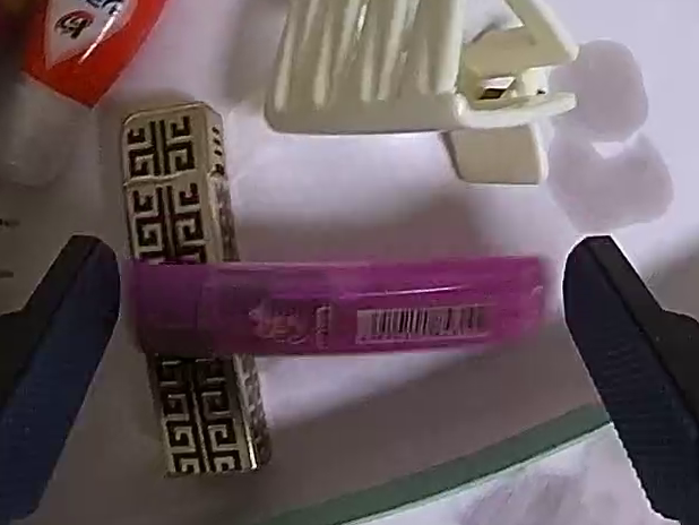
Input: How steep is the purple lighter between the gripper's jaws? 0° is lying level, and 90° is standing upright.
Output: 0 deg
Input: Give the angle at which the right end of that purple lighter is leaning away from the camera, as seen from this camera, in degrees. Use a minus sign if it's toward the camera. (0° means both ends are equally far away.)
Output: -7
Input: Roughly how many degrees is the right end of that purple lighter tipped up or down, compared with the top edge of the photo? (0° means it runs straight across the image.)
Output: Up by 2 deg
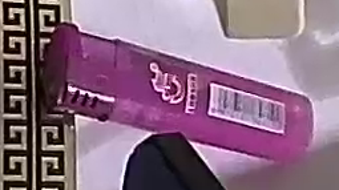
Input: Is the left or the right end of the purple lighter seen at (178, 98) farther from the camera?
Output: Right
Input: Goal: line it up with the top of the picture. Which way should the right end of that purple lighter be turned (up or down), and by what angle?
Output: Turn it up by 16 deg
